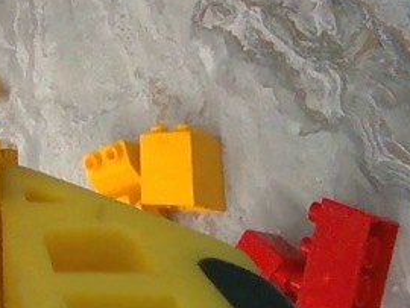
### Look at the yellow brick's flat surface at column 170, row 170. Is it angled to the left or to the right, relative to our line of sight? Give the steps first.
Normal (right, down, forward): (-0.46, -0.13, -0.88)
Result: To the left.

